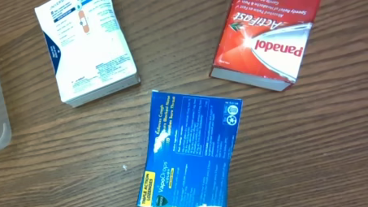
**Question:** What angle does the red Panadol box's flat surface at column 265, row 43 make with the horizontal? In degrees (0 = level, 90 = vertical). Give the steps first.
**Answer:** Normal (right, down, forward): [0.09, -0.18, -0.98]
Up: [0.06, -0.19, -0.98]
Result: 2°

